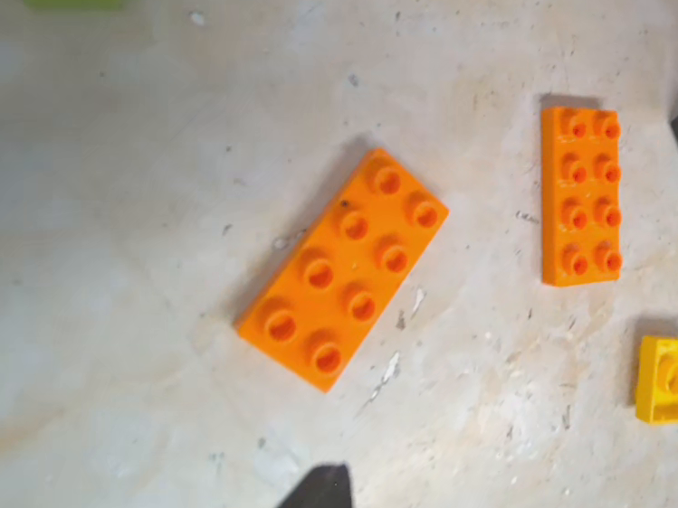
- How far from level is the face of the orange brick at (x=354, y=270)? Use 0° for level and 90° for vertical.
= 0°
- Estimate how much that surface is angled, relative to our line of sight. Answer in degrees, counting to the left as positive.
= -18
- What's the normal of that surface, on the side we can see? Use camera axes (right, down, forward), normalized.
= [0.29, 0.11, -0.95]
